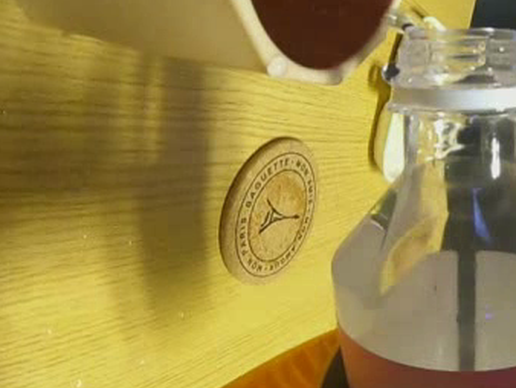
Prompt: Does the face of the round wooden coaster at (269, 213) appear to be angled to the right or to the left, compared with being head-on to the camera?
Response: to the right

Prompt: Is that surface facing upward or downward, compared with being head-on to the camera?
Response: downward

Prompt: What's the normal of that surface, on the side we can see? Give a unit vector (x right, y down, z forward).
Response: (0.76, 0.18, -0.62)

